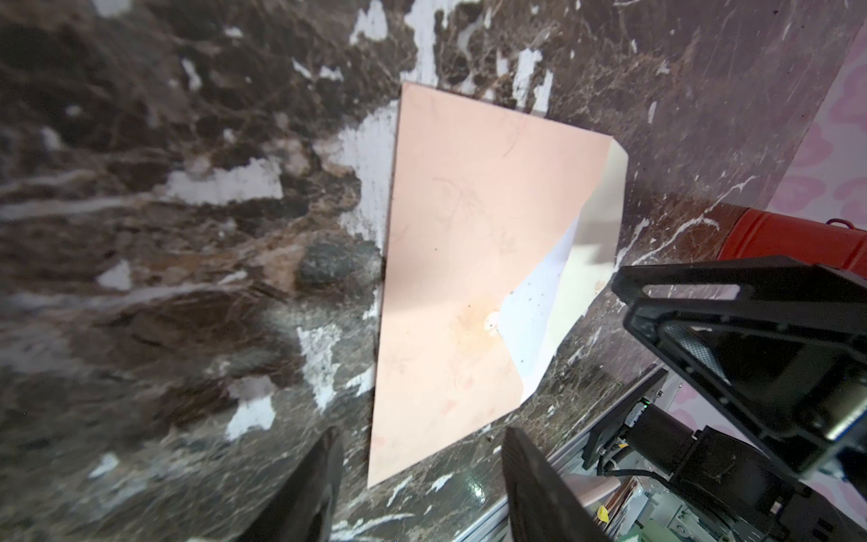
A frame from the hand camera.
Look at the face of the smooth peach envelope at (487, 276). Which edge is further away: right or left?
right
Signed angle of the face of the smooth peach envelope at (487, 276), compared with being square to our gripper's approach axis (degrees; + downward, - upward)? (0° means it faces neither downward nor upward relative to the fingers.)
1
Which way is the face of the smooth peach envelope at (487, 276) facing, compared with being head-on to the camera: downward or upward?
down
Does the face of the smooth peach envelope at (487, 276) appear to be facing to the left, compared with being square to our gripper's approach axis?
nope
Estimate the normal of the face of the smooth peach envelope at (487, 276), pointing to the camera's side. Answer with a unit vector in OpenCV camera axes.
[0.58, 0.39, -0.72]
